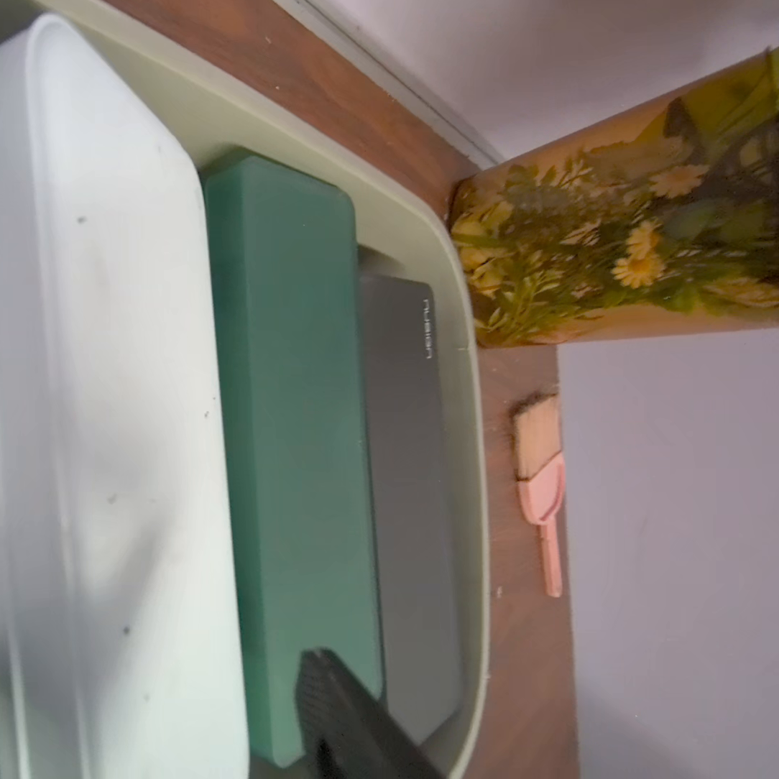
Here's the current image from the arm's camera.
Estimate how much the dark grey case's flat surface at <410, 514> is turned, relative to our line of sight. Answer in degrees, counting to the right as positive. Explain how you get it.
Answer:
Normal (right, down, forward): (0.88, -0.04, -0.47)
Result: 64
